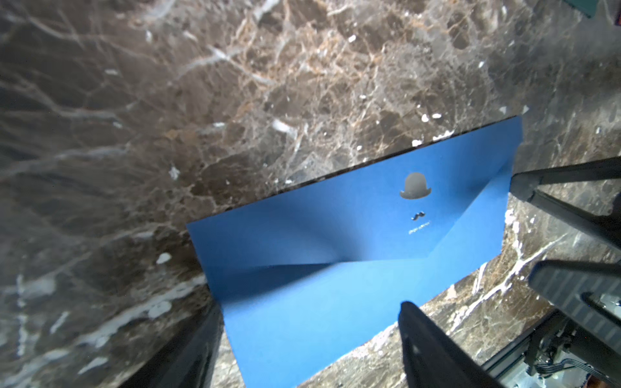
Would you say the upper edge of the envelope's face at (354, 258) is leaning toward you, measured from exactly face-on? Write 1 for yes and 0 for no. 1
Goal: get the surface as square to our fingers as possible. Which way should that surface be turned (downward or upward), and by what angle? turn it 10 degrees downward
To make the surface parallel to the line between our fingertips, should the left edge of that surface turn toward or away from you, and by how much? turn it 24 degrees away from me
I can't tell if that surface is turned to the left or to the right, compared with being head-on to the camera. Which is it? to the right
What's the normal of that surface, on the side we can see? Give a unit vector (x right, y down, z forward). (0.42, 0.28, -0.86)
